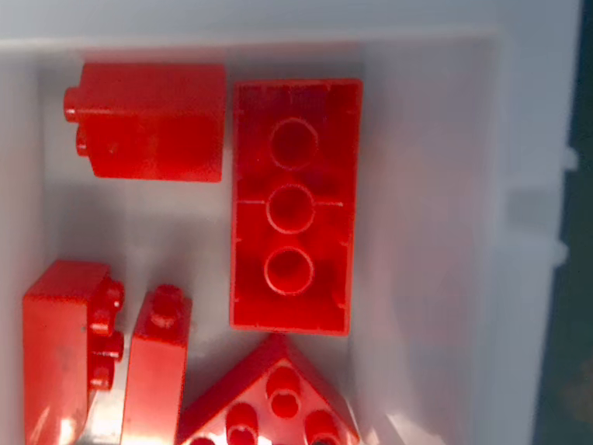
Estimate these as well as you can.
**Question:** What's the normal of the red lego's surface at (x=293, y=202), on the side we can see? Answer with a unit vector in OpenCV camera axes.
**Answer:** [0.07, 0.22, -0.97]

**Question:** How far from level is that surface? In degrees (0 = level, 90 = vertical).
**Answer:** 3°

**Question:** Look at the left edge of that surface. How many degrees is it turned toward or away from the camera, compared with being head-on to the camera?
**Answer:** Toward the camera by 4°

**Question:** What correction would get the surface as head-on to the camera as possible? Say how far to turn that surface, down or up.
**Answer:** Turn it up by 11°

